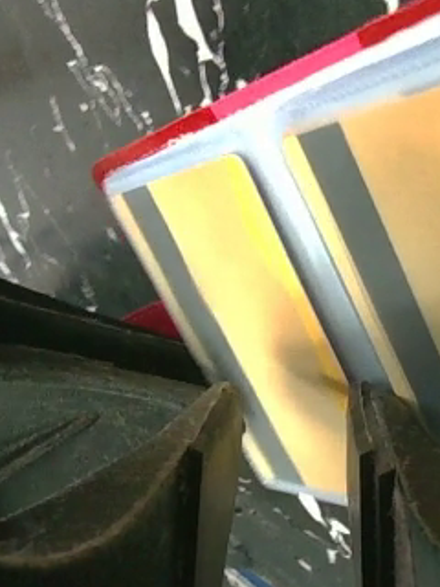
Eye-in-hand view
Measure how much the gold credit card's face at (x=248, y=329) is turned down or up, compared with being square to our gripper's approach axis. 9 degrees up
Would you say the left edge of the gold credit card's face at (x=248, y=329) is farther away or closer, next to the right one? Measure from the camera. farther away
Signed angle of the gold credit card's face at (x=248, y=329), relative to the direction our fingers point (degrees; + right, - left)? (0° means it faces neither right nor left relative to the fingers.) -40
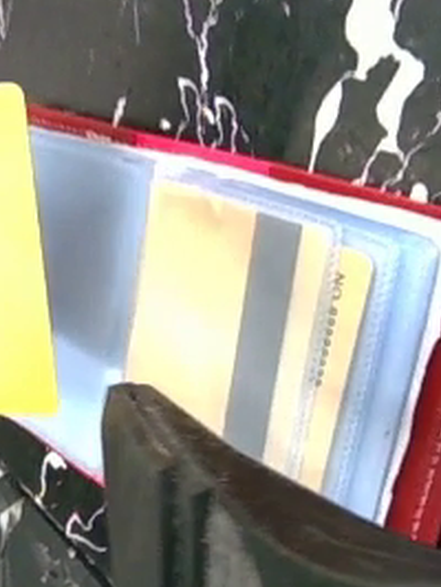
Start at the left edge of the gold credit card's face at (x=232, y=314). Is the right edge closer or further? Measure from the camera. closer
